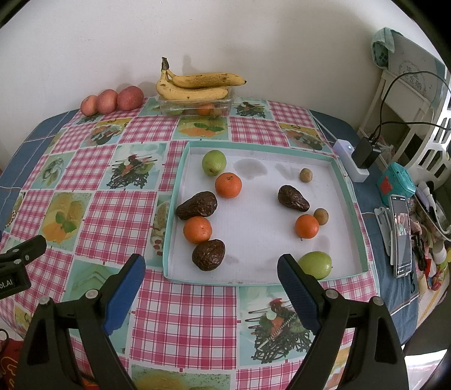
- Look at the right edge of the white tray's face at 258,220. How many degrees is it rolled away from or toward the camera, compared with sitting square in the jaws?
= 1° away
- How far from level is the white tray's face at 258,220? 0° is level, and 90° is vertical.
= 1°
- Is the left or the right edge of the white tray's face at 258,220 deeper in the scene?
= Right
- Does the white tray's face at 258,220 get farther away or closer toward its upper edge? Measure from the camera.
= Farther away
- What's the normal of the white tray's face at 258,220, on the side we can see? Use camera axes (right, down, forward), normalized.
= [0.08, -0.57, -0.82]
